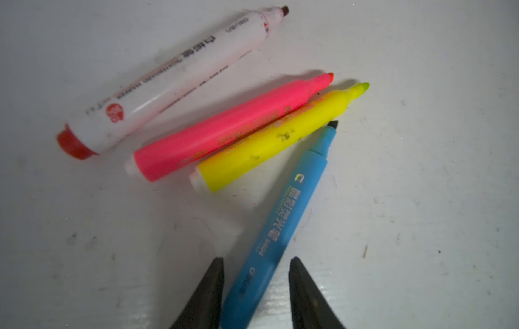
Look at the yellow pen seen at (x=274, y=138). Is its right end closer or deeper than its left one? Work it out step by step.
Ends: right (x=368, y=83); left (x=193, y=186)
Axis, left to right (right, down, forward): [0.83, -0.48, 0.27]
Result: deeper
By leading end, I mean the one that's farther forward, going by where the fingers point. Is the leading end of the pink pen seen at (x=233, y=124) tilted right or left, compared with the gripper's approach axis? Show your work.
Ends: right (x=333, y=76); left (x=128, y=174)
Axis, left to right (right, down, forward): [0.85, -0.45, 0.27]
Fingers: [-0.03, -0.47, 0.88]
Result: right
